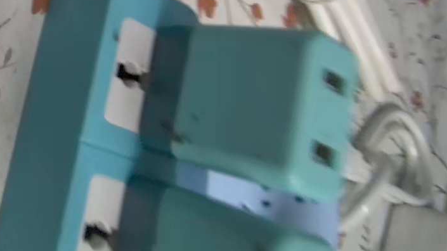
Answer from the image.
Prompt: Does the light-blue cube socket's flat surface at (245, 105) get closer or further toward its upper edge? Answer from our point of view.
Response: Further.

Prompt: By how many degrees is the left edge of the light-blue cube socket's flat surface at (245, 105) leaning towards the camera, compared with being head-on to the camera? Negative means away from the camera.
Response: -27

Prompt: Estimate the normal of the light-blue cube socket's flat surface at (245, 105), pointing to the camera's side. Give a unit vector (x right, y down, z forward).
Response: x=-0.47, y=-0.19, z=-0.86

